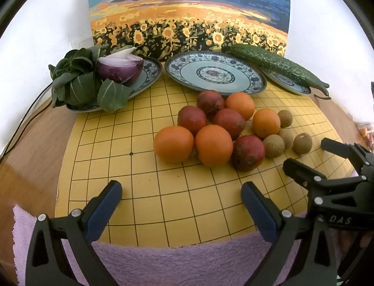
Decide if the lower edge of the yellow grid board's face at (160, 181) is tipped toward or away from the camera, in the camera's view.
Toward.
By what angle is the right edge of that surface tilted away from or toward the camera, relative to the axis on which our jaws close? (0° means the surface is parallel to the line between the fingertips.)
Toward by 1 deg.
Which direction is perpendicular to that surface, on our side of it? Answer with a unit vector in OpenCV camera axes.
[0.03, -0.59, -0.80]
